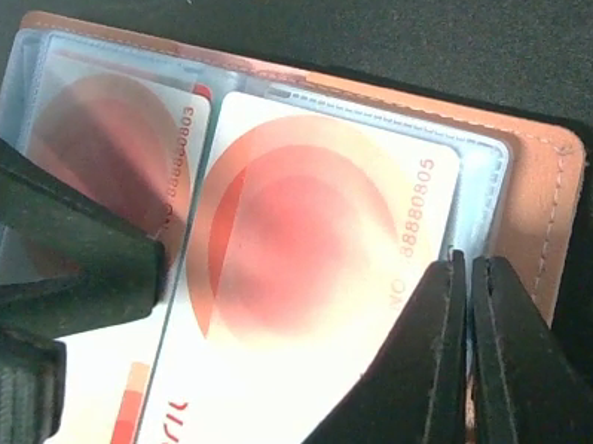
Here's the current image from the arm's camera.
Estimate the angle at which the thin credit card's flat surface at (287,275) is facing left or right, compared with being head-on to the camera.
38 deg left

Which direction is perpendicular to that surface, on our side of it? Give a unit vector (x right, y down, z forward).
(-0.60, 0.05, -0.80)

